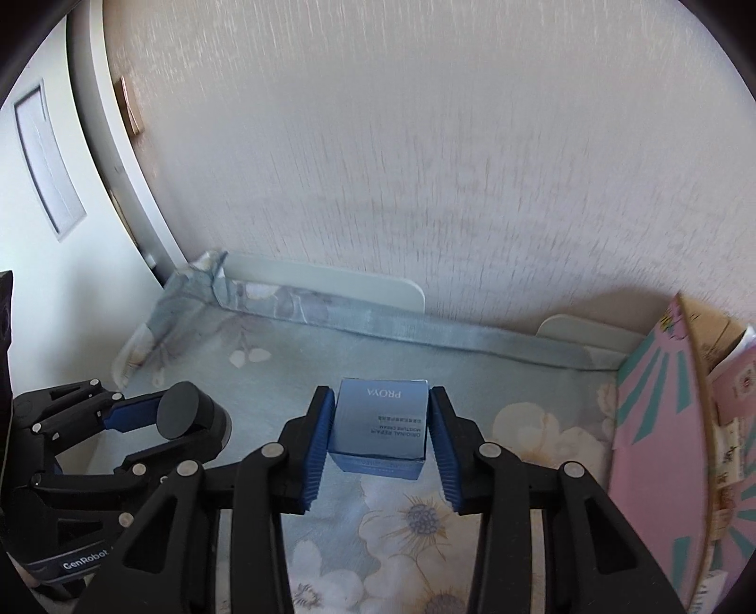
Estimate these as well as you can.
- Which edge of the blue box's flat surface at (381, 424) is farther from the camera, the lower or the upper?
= Upper
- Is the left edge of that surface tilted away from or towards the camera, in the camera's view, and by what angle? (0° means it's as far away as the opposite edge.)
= 5° away
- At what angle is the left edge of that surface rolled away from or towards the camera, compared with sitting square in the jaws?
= 6° away
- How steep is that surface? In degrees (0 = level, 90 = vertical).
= 5°
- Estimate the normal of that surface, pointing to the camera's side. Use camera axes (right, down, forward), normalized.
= (-0.10, -0.60, -0.79)
